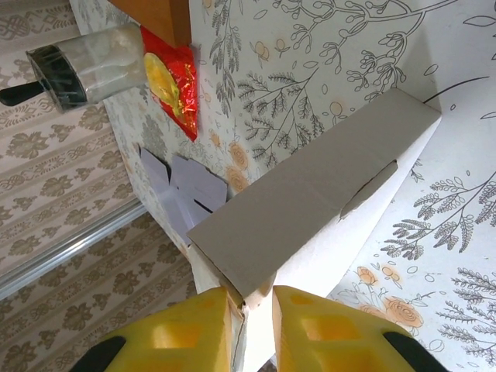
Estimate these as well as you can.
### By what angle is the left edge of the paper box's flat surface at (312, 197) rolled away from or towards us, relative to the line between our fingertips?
2 degrees towards us

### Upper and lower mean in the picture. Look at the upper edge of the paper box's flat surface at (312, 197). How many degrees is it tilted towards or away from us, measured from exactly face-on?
37 degrees away from us

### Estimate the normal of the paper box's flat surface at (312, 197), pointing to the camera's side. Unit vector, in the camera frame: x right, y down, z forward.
(0.01, -0.62, -0.79)

